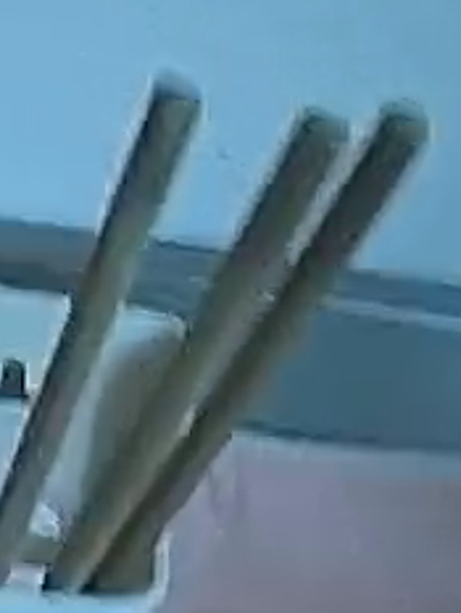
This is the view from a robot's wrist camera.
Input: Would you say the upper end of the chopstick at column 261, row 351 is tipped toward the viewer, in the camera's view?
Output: yep
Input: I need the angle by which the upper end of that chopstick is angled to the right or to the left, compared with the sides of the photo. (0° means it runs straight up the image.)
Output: right by 34 degrees
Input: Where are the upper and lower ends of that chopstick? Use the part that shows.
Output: column 417, row 109 and column 97, row 590
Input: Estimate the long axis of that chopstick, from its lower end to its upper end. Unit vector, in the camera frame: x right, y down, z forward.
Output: x=0.38, y=-0.60, z=-0.70
